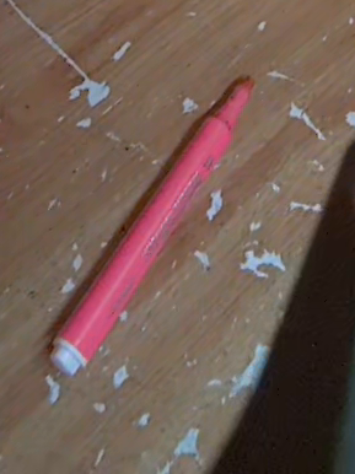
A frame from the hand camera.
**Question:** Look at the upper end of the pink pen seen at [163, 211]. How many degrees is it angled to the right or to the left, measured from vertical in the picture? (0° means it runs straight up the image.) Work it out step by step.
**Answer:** Ends: upper [251, 79]; lower [58, 369]
Result: to the right by 34°

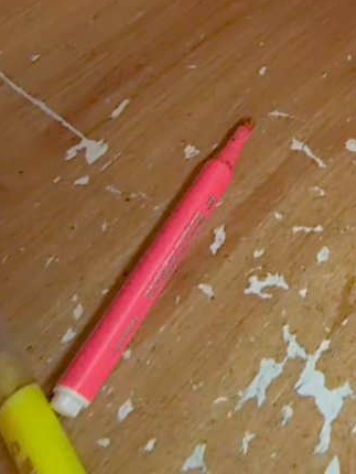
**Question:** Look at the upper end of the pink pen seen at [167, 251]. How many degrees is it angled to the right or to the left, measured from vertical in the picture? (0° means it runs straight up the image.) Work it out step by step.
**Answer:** Ends: upper [253, 120]; lower [60, 414]
Result: to the right by 33°

